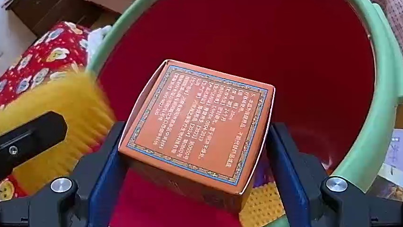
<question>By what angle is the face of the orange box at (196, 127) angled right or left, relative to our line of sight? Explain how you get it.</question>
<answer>Normal (right, down, forward): (-0.12, -0.45, -0.88)
Result: Left by 8 degrees.</answer>
